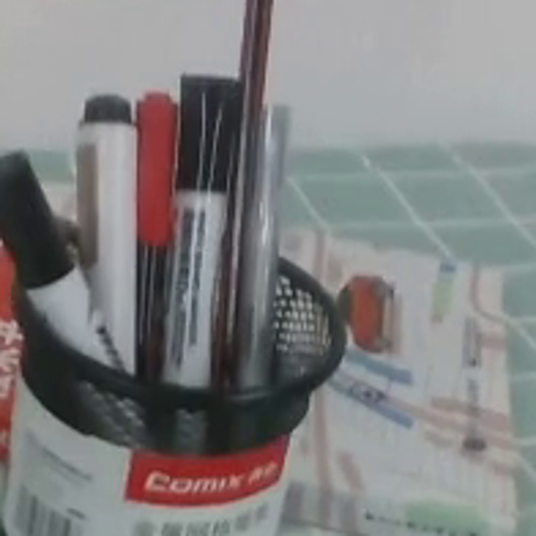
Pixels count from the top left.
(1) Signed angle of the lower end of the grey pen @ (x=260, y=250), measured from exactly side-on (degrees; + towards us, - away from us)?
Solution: -5
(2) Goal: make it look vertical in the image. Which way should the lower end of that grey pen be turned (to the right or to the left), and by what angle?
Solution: Turn it right by 4°
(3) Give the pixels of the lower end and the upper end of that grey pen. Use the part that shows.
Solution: (x=251, y=390) and (x=270, y=104)
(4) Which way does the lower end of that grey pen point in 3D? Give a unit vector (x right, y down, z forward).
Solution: [-0.06, 0.99, 0.10]
